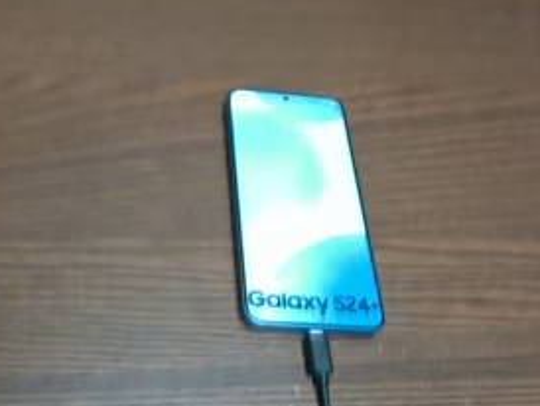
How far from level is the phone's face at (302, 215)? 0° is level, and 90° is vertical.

1 degree

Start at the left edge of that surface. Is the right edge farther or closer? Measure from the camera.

Farther

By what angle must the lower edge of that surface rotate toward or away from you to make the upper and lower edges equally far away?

Turn it away from me by 33 degrees

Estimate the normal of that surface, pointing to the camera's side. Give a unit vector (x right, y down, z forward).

(0.28, -0.54, -0.80)

